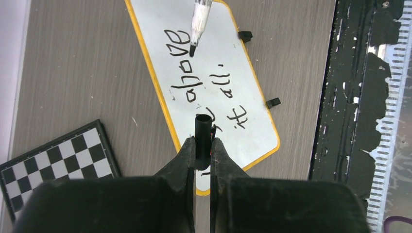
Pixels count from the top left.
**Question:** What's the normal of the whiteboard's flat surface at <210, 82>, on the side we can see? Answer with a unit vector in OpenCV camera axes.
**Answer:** (0.59, -0.27, -0.76)

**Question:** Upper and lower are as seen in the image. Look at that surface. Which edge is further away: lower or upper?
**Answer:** The upper edge

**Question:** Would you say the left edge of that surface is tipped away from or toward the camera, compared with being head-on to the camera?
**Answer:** Toward the camera

